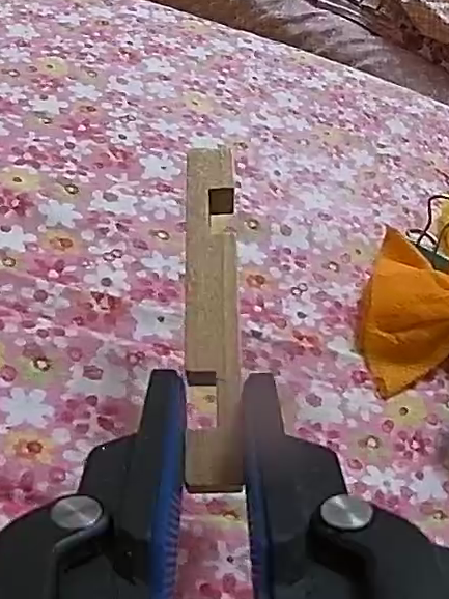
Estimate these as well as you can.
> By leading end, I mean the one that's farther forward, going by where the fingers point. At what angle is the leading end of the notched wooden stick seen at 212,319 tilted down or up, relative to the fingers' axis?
Up by 42 degrees.
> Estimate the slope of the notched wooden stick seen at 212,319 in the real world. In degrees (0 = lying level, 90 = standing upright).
13 degrees.
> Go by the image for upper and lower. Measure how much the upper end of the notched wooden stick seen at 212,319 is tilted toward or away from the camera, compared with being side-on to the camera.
Away by 26 degrees.
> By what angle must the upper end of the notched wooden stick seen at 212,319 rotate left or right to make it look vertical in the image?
Turn it right by 2 degrees.
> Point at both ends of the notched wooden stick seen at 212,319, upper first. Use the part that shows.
208,145 and 217,493
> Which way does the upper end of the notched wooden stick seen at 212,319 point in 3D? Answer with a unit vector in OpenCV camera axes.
(-0.03, -0.90, 0.44)
